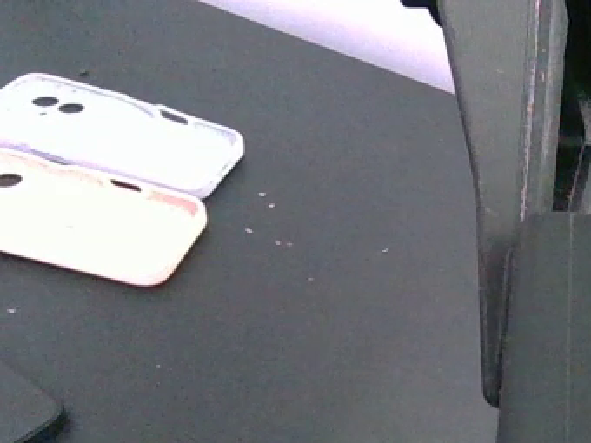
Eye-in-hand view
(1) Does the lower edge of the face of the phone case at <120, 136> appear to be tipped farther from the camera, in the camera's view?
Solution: No
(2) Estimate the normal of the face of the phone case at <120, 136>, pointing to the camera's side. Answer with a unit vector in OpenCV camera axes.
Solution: x=-0.01, y=-0.80, z=-0.61
